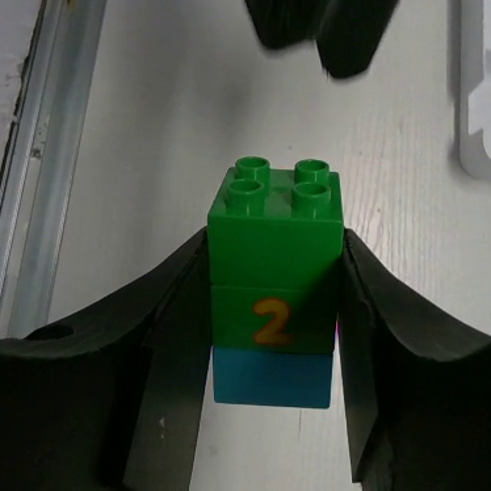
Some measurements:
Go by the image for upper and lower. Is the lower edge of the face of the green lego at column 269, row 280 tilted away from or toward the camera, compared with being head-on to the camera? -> away
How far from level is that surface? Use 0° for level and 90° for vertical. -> 38°
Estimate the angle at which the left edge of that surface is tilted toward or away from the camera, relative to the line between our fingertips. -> 3° away
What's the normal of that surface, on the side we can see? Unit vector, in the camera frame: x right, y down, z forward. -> x=-0.15, y=0.53, z=-0.84
